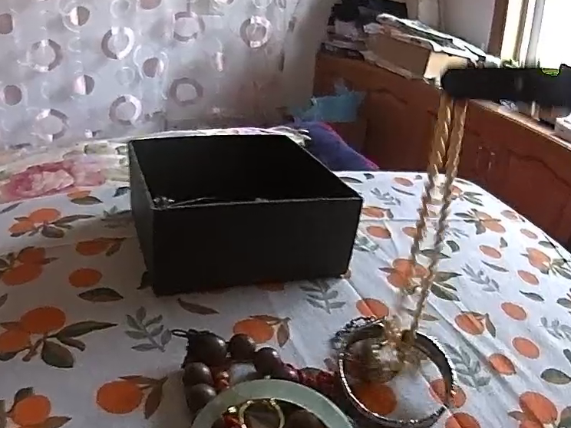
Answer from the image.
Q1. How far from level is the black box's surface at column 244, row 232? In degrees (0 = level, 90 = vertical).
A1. 89°.

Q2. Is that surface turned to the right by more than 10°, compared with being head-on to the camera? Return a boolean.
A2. True

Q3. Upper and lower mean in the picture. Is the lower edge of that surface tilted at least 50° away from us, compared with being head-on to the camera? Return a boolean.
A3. False

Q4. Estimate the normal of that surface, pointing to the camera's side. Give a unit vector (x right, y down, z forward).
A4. (0.37, 0.46, -0.81)

